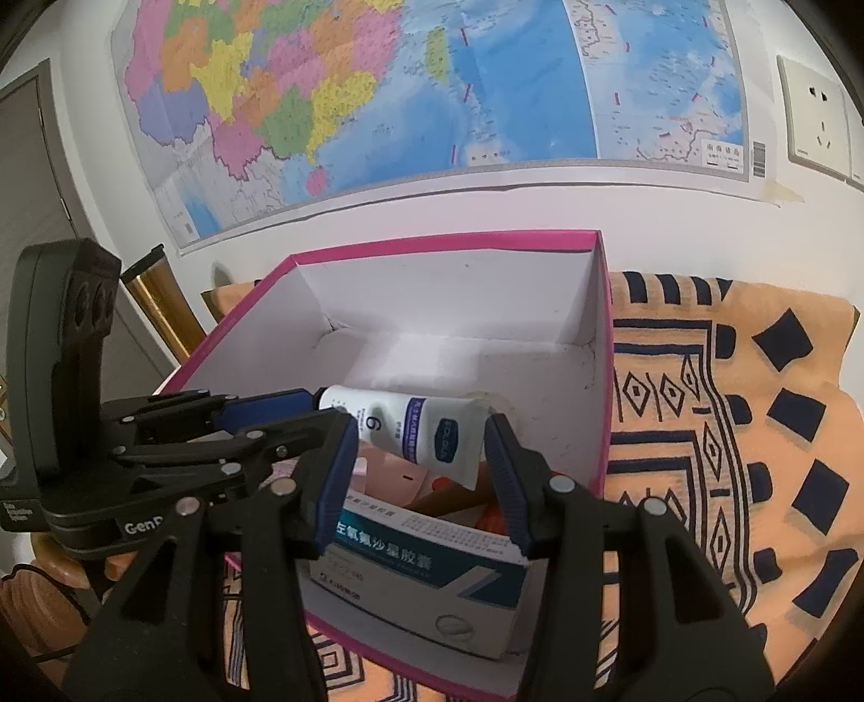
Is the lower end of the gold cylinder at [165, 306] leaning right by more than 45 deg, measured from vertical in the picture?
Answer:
No
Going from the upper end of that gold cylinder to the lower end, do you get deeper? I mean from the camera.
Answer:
Yes
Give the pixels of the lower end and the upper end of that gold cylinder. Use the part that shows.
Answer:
[192, 355] and [141, 255]
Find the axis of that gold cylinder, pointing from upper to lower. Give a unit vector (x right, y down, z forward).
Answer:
[0.12, 0.76, 0.63]
